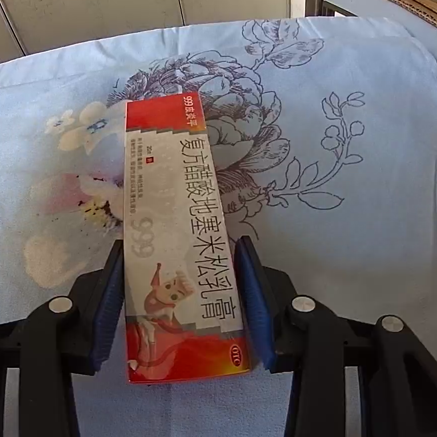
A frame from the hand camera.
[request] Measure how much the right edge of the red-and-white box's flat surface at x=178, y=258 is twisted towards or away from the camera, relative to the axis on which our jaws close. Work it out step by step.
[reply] Normal (right, down, forward): [0.03, -0.46, -0.89]
Line between the fingertips: [0.99, -0.01, 0.12]
Result: 4° towards the camera.
